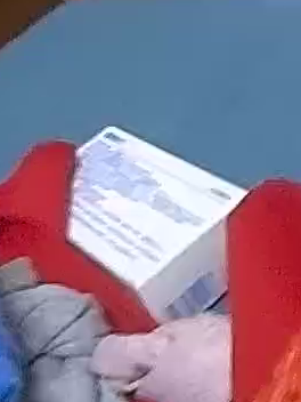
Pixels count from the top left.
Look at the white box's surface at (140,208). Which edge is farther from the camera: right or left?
the left edge
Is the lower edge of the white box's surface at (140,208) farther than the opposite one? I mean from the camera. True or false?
false
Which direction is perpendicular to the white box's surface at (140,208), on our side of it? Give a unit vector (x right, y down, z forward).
[-0.37, -0.73, -0.57]
